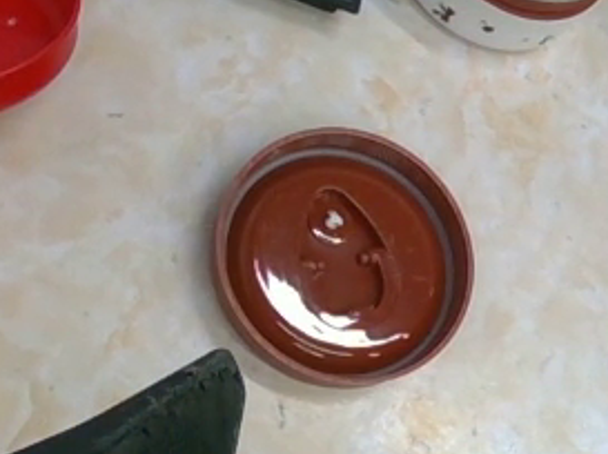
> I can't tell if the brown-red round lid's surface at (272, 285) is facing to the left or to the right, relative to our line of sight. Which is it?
to the right
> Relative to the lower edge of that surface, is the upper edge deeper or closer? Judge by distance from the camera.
deeper
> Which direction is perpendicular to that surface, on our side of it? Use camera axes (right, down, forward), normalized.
[0.28, -0.32, -0.91]
